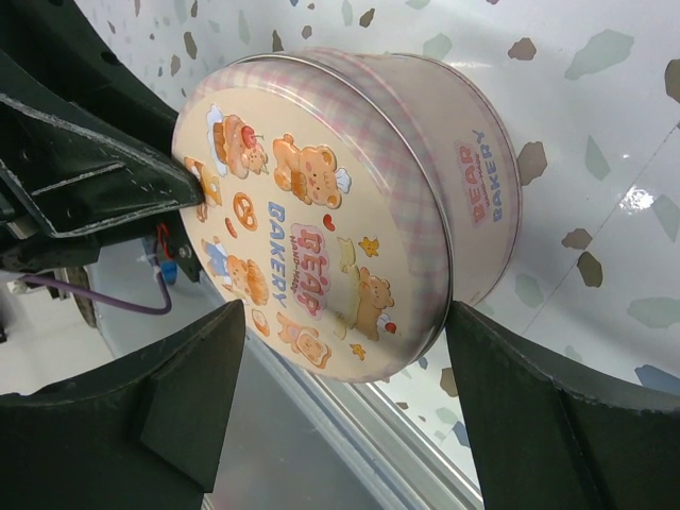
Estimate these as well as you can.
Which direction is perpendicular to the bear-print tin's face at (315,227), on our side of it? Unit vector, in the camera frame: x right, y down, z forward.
(-0.64, 0.41, -0.66)

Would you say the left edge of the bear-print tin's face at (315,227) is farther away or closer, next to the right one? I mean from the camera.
Farther away

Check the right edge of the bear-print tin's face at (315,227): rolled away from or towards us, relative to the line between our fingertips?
Towards

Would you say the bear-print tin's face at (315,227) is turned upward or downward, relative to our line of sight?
Down

